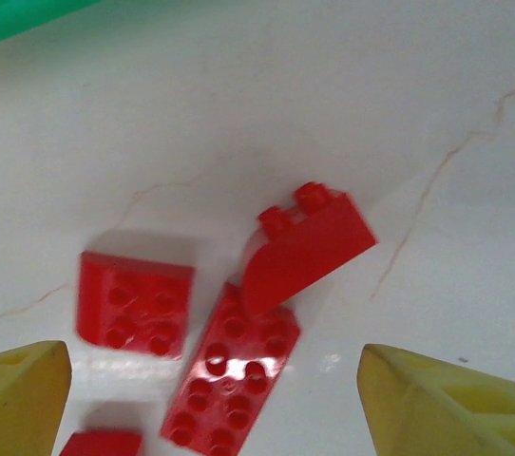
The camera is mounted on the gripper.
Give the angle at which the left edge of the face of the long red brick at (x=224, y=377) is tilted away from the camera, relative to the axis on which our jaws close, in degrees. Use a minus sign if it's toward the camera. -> 6
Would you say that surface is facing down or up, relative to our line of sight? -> Down.
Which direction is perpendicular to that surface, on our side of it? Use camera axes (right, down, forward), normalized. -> (0.00, 0.18, -0.98)
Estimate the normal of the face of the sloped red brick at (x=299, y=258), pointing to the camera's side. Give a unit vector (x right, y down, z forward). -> (0.01, 0.16, -0.99)
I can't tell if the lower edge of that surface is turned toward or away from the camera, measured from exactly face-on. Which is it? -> Away.
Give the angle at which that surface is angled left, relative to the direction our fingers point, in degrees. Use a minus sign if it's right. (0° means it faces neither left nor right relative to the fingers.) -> 6
